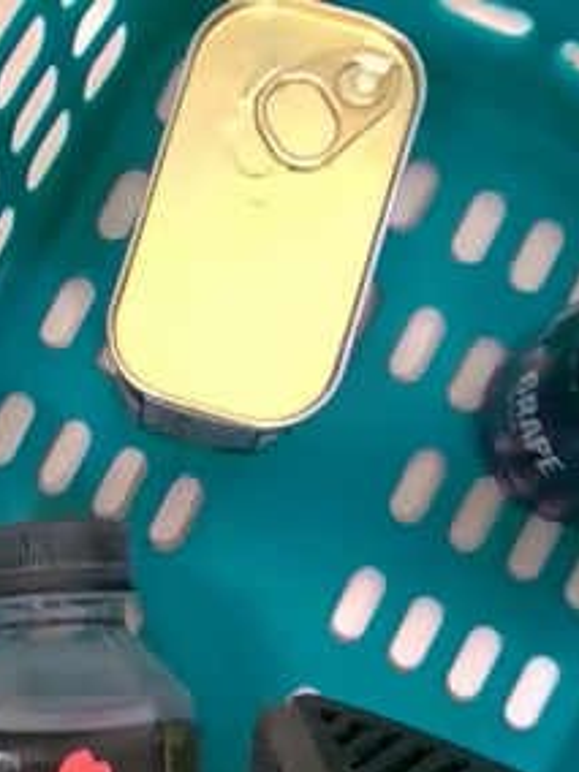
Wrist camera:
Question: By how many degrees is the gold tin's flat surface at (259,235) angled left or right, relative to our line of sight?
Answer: right by 10 degrees

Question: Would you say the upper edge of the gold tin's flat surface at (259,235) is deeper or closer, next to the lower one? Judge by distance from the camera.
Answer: deeper

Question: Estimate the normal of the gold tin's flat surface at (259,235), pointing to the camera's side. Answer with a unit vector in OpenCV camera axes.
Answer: (0.19, -0.25, -0.95)

